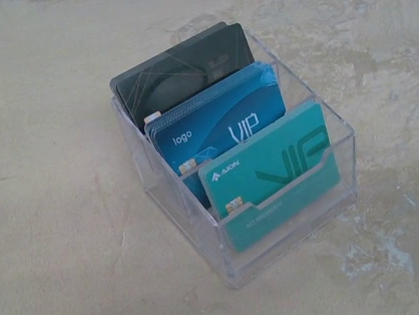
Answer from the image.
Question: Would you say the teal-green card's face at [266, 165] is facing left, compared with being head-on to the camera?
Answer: no

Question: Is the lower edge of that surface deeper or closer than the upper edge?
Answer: deeper

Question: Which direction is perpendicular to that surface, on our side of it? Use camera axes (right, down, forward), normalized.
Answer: x=0.50, y=0.10, z=-0.86

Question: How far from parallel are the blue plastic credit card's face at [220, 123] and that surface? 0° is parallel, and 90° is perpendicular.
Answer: 4°

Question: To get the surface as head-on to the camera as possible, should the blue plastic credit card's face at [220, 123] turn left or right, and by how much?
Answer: turn it left by 30°

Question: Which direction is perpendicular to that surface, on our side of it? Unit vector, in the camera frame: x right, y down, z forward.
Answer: x=0.48, y=0.04, z=-0.88

